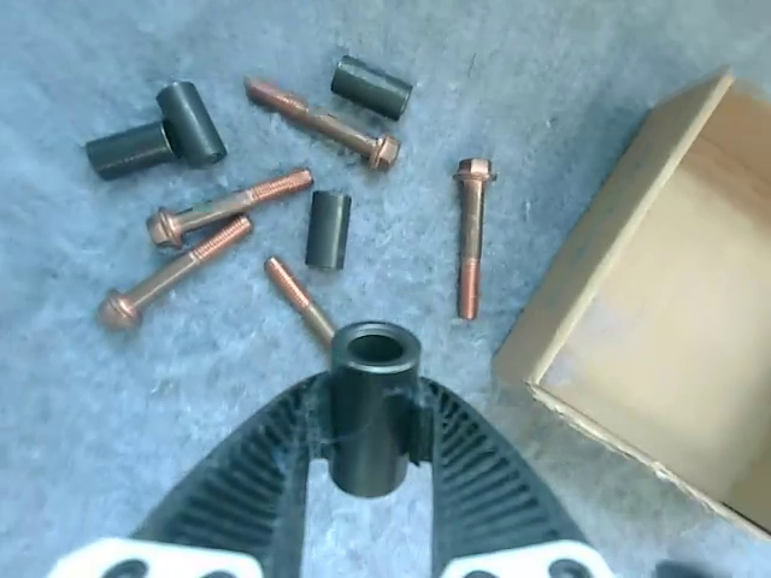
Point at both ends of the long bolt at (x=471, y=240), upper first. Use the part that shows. (x=475, y=159) and (x=467, y=319)
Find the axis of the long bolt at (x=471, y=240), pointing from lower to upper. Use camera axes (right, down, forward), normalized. [0.03, -0.99, -0.11]
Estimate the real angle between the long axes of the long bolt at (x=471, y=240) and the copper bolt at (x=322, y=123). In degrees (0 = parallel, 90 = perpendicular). 65 degrees
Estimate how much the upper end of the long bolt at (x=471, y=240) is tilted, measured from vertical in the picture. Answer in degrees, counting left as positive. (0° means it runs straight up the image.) -3
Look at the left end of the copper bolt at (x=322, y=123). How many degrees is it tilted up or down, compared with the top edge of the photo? 27 degrees up
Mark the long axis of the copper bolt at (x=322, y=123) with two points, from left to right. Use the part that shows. (x=244, y=82) and (x=395, y=160)
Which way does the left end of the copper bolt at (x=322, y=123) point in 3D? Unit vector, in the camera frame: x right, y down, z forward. [-0.89, -0.45, 0.01]
